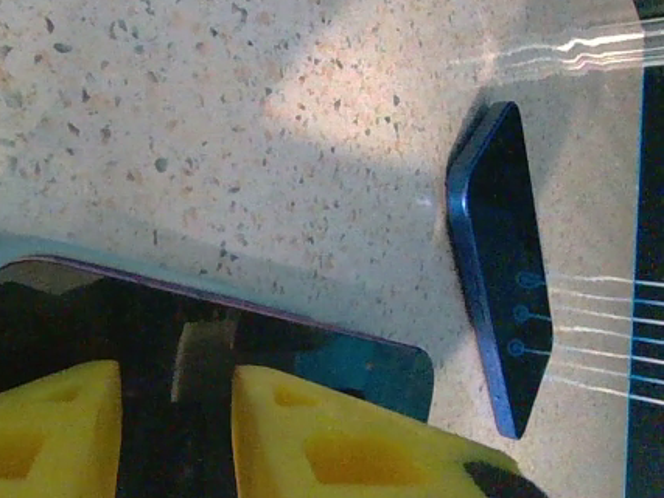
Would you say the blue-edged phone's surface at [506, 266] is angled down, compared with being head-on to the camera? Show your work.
Normal (right, down, forward): x=0.85, y=0.10, z=-0.52
Result: Yes.
